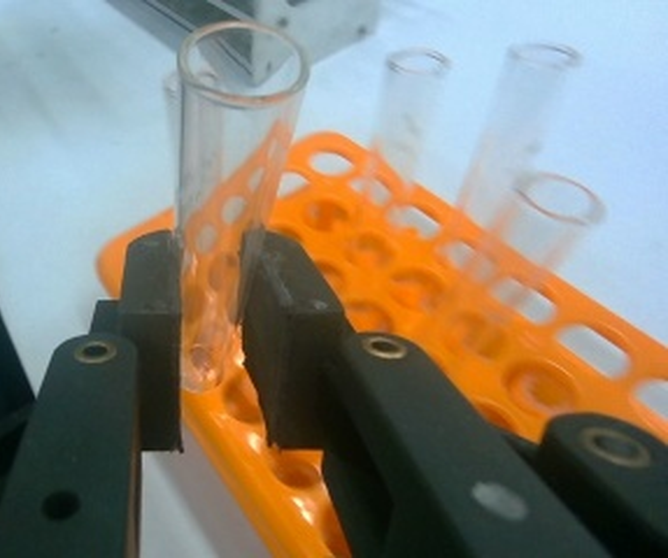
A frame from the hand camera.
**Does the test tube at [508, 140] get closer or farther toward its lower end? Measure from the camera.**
Farther

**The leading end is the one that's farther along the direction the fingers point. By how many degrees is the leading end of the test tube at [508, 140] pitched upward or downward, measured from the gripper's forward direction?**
61 degrees down

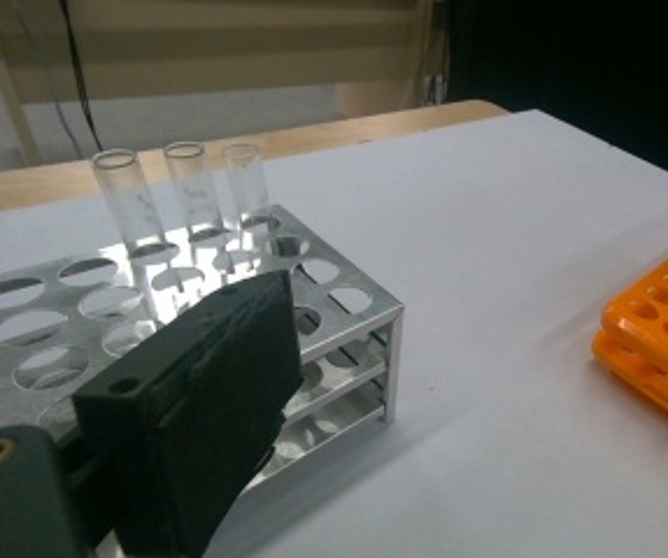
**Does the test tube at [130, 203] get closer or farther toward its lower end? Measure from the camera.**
Farther

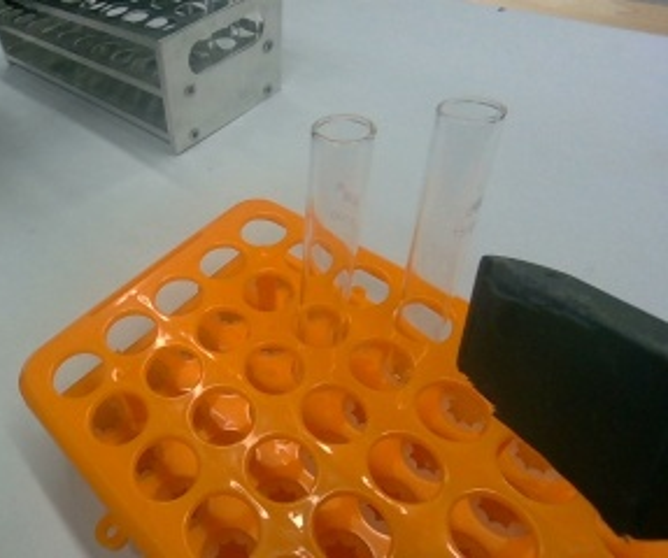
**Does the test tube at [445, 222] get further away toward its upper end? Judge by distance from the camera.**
No

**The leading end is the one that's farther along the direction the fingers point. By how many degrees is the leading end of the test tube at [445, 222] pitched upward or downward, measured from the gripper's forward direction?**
64 degrees down

